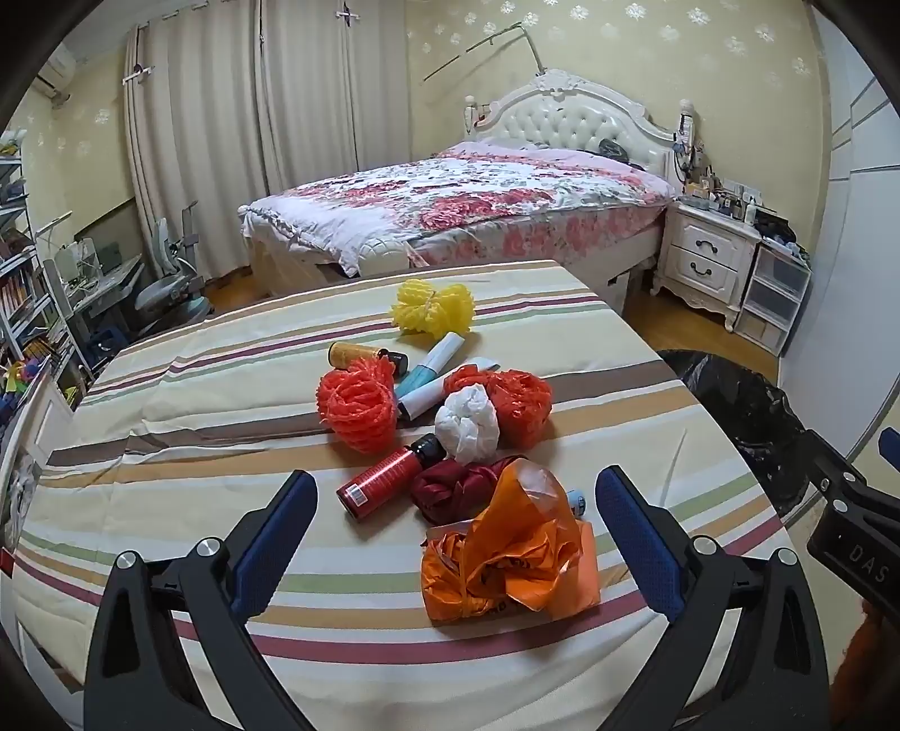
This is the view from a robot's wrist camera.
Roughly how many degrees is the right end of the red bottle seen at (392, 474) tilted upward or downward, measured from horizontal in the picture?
36° upward.
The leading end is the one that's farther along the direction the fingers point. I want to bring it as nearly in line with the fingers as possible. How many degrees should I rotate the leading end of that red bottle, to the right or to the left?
Turn it 50° to the left.
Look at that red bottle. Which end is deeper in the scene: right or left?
The right end.
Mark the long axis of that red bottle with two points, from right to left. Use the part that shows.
(439, 440) and (345, 508)
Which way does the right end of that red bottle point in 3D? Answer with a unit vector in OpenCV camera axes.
[0.73, -0.45, 0.52]
